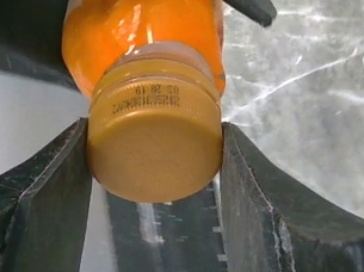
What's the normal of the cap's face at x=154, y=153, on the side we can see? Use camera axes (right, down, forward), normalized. x=0.07, y=0.62, z=-0.78
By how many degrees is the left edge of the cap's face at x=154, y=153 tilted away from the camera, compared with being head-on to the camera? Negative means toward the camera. -1
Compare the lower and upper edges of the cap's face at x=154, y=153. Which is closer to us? upper
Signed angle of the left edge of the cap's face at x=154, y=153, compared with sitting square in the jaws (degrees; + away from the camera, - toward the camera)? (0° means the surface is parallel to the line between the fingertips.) -3
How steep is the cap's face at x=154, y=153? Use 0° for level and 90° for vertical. 54°
